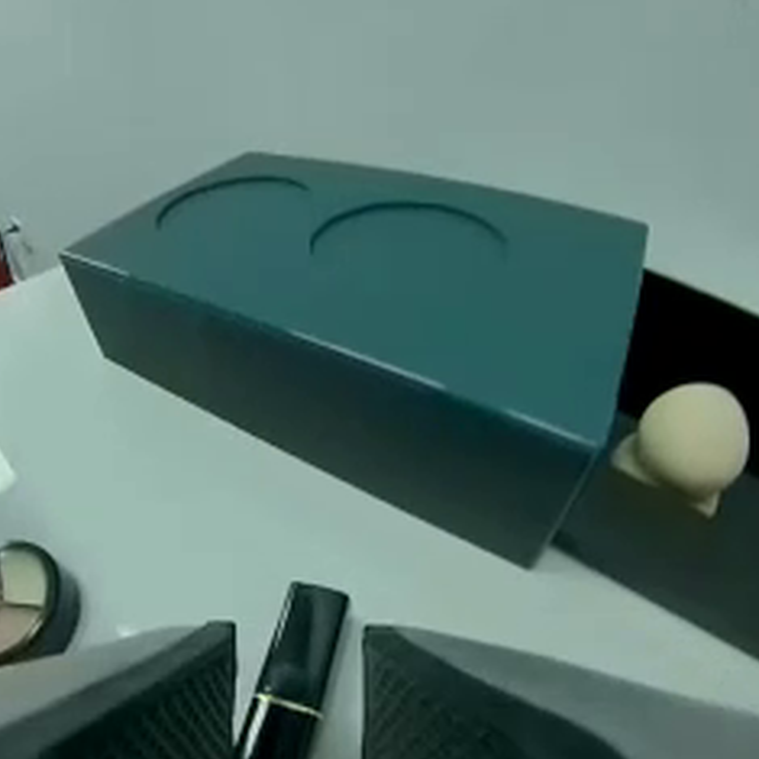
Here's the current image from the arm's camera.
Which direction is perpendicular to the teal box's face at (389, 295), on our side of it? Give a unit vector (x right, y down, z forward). [0.01, -0.73, -0.69]
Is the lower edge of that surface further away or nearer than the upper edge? nearer
